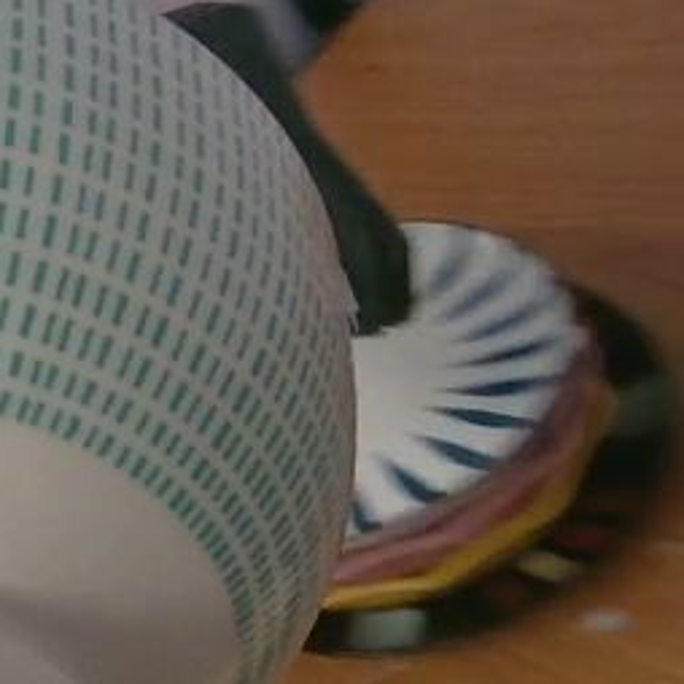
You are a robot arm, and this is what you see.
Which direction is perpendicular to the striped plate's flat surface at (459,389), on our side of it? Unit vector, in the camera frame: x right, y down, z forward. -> x=-0.43, y=-0.68, z=-0.59
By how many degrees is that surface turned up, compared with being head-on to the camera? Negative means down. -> 46
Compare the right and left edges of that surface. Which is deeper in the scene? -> The left edge
